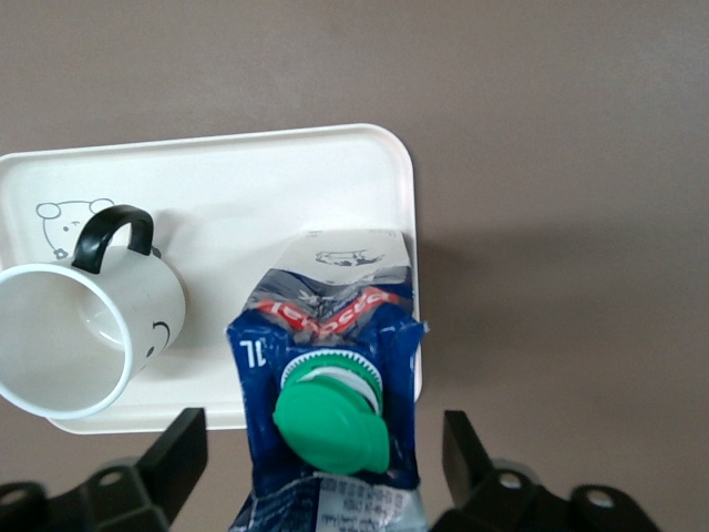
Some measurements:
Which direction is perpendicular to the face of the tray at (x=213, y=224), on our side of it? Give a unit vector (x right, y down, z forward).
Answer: x=-0.06, y=0.22, z=-0.97
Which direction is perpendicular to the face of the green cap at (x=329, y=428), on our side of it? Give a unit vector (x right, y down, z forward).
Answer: x=-0.20, y=0.26, z=-0.95
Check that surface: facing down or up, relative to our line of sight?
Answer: down
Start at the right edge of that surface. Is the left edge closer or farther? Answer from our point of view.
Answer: farther
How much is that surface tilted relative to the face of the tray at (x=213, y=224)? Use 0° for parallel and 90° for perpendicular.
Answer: 9°
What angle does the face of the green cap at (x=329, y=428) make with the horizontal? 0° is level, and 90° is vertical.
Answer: 10°
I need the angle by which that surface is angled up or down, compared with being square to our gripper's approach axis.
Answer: 9° down
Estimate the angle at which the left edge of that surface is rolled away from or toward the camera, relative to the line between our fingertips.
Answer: 12° away from the camera
